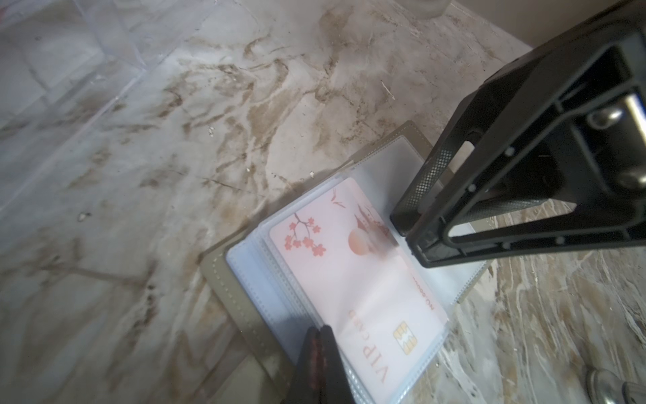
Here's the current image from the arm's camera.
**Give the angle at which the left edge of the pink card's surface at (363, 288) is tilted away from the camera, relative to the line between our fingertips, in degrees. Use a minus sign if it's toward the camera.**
-18

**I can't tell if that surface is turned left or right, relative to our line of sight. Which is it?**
right

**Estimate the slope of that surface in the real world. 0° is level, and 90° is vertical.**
4°

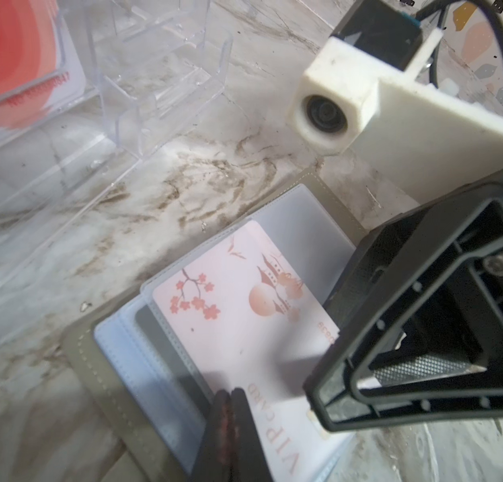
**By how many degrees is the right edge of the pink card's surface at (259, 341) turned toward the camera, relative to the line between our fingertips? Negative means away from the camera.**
-9

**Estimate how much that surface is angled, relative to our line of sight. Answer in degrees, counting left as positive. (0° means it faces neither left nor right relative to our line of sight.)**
-15

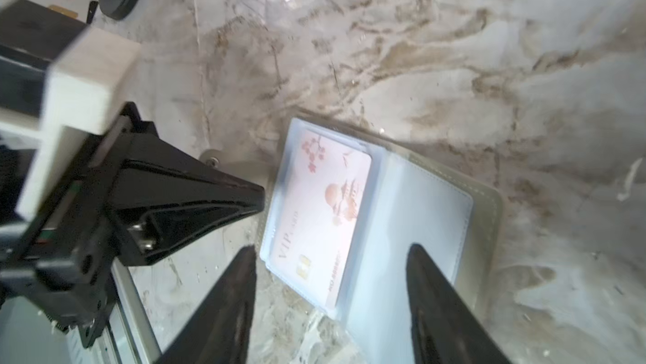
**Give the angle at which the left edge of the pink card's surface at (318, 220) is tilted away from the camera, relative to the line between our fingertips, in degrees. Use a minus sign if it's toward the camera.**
32

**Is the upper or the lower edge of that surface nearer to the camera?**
upper

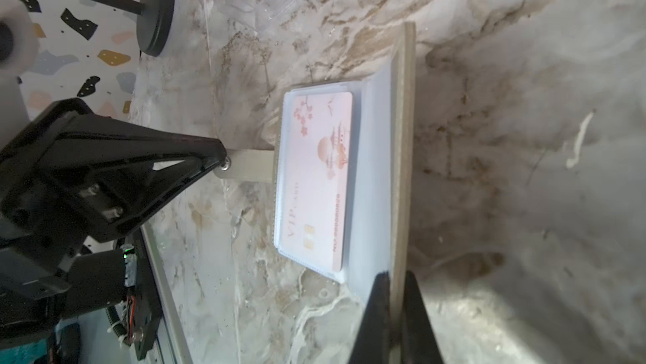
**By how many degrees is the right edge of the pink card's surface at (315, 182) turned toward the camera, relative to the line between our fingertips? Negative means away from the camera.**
37

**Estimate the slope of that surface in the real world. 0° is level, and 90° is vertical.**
1°

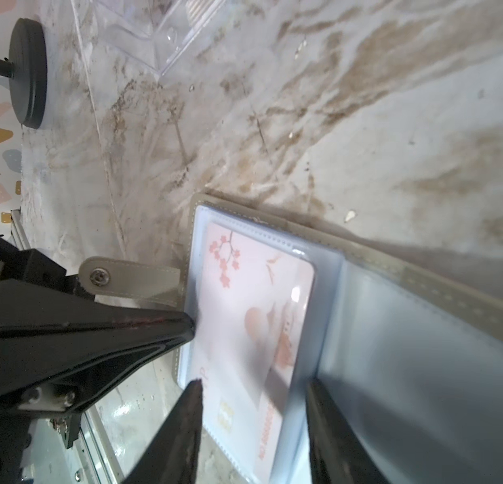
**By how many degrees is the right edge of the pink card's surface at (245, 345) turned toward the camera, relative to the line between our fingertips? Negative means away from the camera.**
42

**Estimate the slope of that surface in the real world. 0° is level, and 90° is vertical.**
1°

